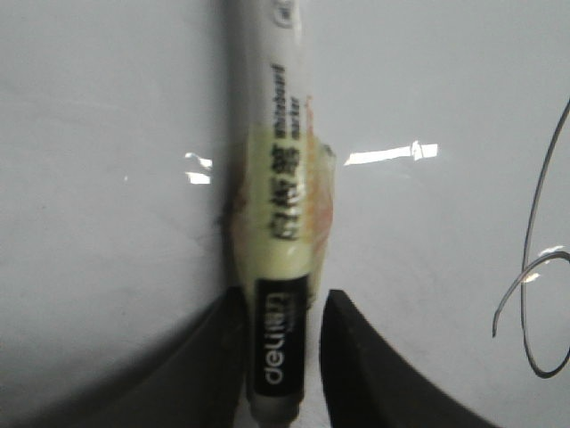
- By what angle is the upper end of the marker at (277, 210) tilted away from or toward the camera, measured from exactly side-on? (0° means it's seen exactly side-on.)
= 7 deg toward
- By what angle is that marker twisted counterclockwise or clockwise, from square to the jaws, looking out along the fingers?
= 2 deg counterclockwise
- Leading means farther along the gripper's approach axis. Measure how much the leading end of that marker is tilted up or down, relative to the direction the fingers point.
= 73 deg up
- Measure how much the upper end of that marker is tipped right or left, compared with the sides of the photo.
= 0 deg
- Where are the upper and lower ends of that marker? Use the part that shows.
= (277, 0) and (276, 427)
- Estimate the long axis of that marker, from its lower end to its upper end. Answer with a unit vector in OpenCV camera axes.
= (0.00, -0.99, -0.10)
